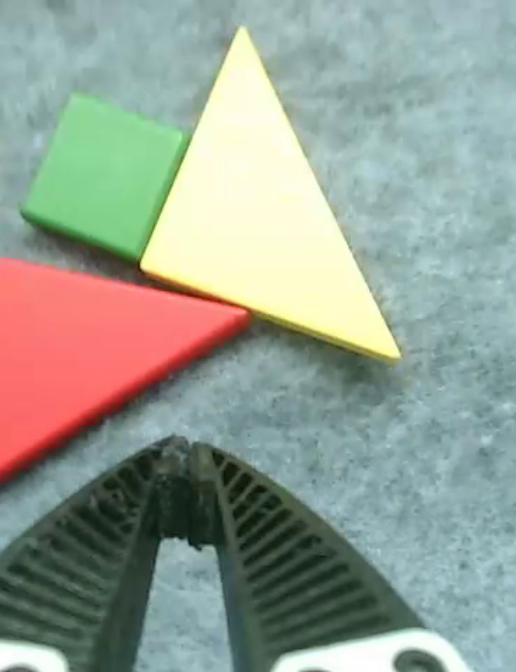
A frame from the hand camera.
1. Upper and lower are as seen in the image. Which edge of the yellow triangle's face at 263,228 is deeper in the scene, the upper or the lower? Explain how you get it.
Normal (right, down, forward): [-0.07, -0.13, -0.99]
Result: The upper edge.
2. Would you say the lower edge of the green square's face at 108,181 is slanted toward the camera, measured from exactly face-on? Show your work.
Normal (right, down, forward): [-0.04, -0.10, -0.99]
Result: Yes.
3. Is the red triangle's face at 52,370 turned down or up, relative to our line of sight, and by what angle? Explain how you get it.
Normal (right, down, forward): [-0.05, -0.15, -0.99]
Result: Up by 6°.
